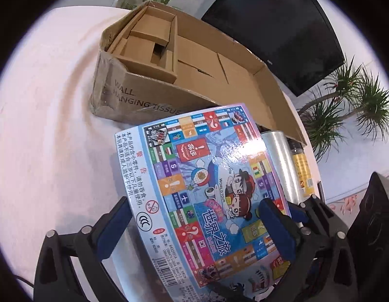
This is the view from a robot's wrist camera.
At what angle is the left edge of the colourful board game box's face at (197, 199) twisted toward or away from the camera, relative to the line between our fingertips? Toward the camera by 10°
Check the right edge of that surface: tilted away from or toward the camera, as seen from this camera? Away from the camera
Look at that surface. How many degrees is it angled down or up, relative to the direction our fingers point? Up by 33°
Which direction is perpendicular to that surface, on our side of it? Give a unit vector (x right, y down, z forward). [0.18, -0.31, -0.93]
